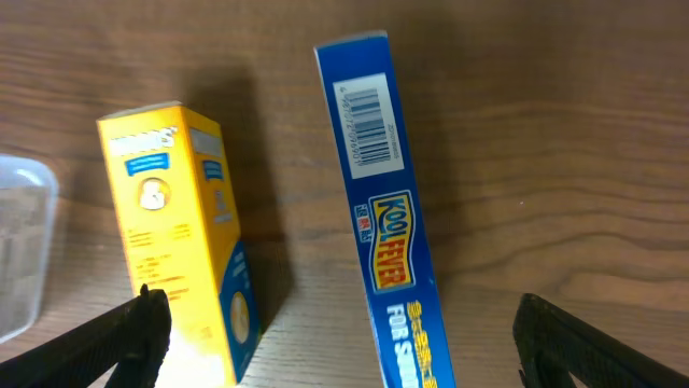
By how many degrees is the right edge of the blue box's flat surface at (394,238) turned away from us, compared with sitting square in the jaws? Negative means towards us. 1
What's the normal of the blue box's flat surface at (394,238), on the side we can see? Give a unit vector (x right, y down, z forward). x=0.02, y=0.02, z=-1.00
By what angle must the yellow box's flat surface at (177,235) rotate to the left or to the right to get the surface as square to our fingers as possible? Turn it 2° left.
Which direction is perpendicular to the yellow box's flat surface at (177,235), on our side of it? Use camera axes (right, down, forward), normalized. x=0.03, y=0.02, z=-1.00
